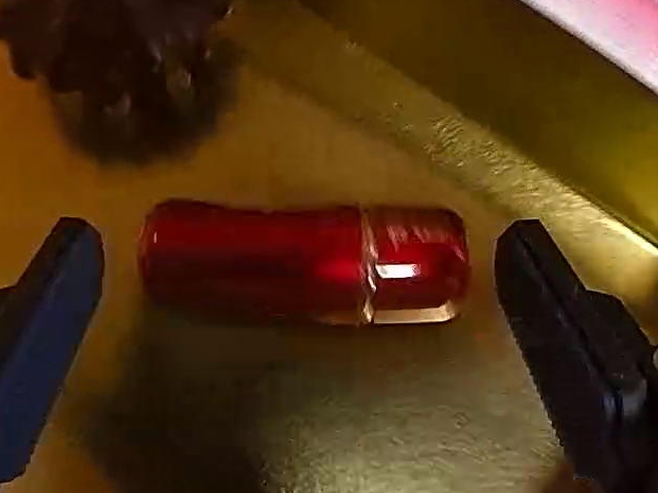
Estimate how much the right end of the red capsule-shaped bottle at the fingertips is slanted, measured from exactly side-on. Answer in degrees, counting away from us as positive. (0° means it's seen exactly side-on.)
1

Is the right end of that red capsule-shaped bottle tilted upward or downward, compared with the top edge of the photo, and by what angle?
3 deg down.

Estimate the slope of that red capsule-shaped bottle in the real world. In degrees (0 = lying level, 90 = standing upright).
1 deg.

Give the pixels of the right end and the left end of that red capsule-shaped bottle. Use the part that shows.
column 471, row 270 and column 137, row 253

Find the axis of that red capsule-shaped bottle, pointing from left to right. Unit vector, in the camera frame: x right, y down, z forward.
(1.00, 0.05, 0.06)

